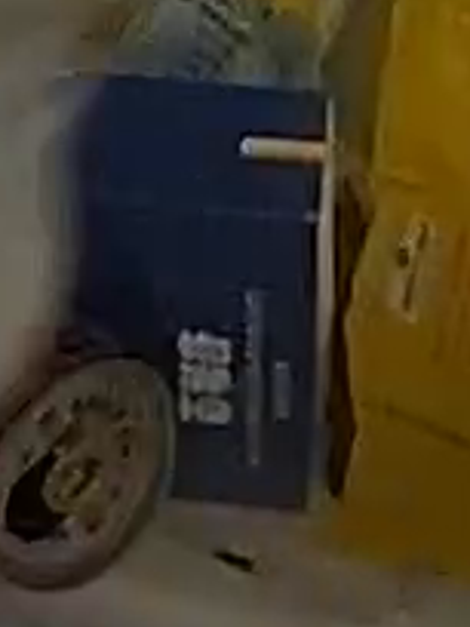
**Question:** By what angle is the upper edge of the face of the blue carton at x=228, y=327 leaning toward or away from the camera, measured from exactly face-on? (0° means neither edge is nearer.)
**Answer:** 37° toward.

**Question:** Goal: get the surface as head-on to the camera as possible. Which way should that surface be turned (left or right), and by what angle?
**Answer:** Turn it 3° right.

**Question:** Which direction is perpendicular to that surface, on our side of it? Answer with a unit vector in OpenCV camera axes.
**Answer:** x=-0.04, y=0.60, z=-0.80

